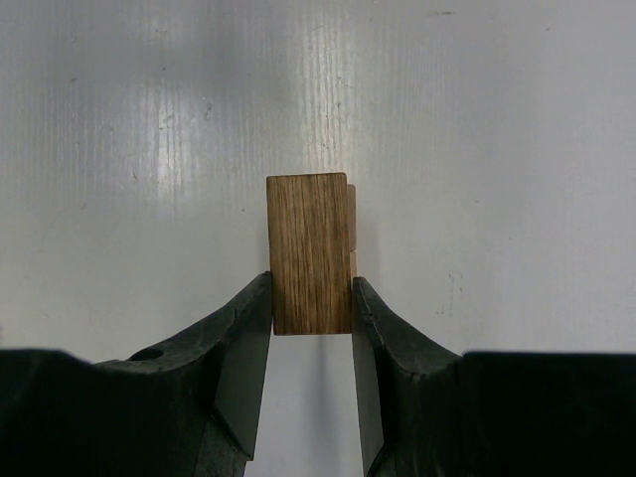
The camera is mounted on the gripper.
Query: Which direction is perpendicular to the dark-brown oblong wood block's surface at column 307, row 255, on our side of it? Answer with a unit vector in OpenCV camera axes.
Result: [-0.07, 0.02, -1.00]
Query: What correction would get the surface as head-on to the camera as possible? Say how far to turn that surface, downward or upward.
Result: turn it 4° up
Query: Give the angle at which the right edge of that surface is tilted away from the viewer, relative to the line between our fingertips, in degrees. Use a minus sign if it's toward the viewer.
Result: -2
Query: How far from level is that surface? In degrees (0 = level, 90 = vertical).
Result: 8°
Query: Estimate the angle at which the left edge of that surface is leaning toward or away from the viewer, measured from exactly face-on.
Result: 6° away
